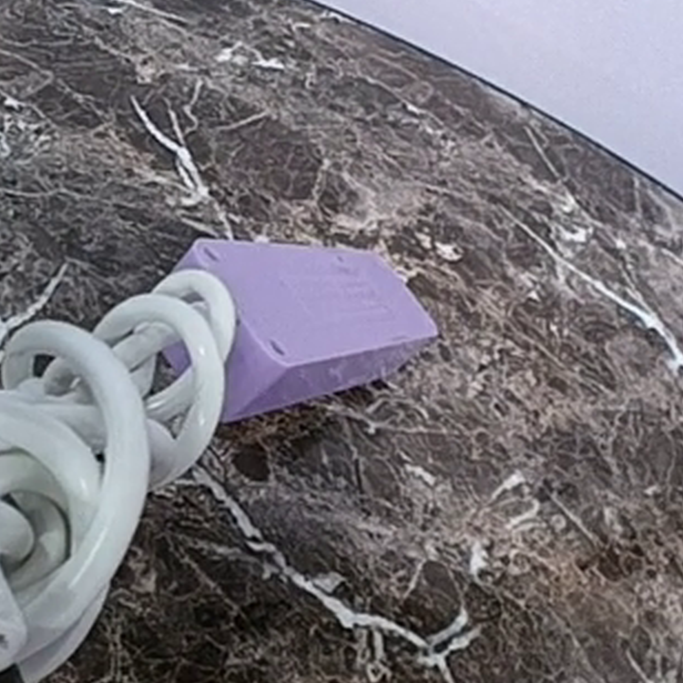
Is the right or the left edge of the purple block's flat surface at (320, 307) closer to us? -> Left.
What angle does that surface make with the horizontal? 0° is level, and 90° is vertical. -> 30°.
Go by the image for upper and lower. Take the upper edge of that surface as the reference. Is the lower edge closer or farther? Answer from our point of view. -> Closer.
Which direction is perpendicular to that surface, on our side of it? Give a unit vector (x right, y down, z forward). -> [0.69, -0.60, -0.41]
